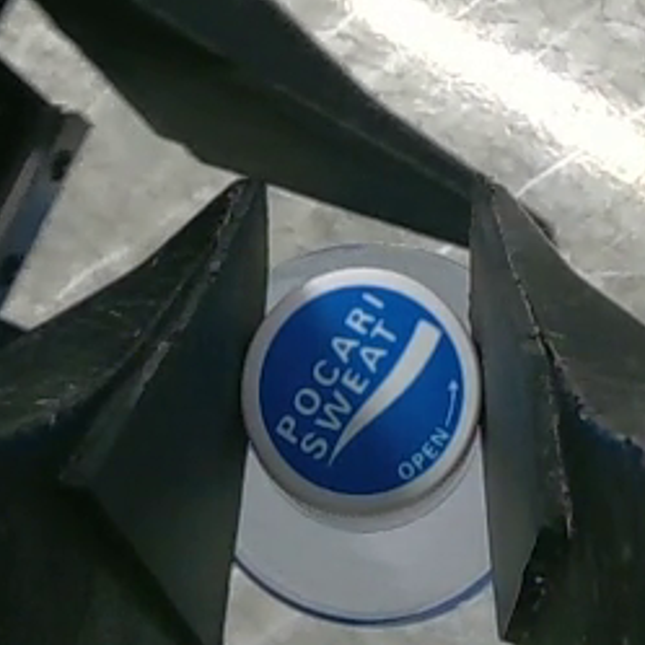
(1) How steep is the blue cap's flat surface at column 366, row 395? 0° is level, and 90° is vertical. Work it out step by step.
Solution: Normal (right, down, forward): (-0.13, -0.12, -0.99)
Up: (-0.45, -0.11, -0.88)
Result: 20°
